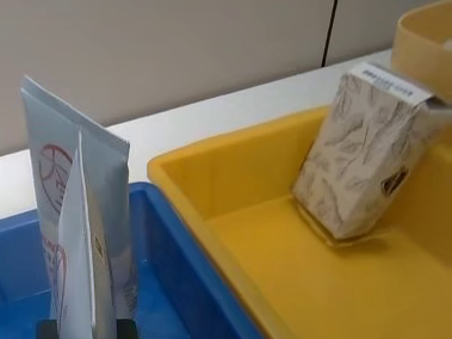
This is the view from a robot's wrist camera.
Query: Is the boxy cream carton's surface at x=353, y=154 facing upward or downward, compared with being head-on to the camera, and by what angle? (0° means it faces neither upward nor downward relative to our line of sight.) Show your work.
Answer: Normal (right, down, forward): x=-0.85, y=0.05, z=-0.53
Result: downward by 2°
